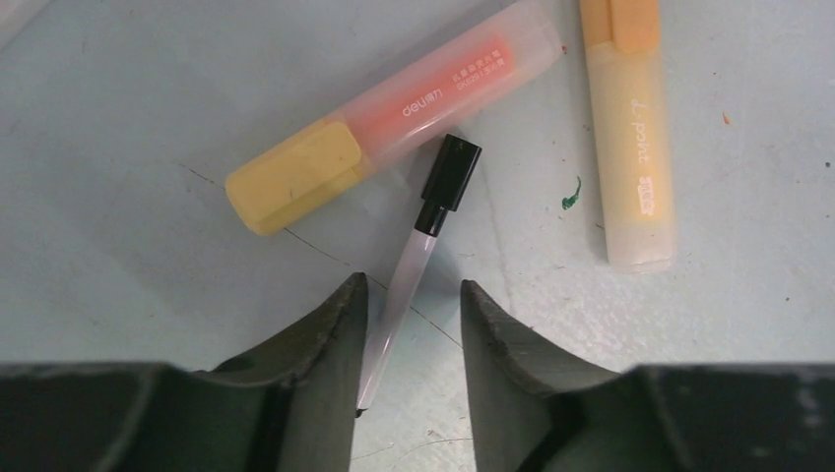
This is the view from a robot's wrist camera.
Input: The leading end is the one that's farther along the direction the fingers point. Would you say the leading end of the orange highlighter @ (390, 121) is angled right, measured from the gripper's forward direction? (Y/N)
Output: Y
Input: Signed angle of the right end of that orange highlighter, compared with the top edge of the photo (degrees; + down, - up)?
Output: -32
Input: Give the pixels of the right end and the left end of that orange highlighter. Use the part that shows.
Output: (551, 19) and (240, 217)
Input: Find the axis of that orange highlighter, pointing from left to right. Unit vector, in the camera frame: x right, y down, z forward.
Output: [0.84, -0.54, 0.02]
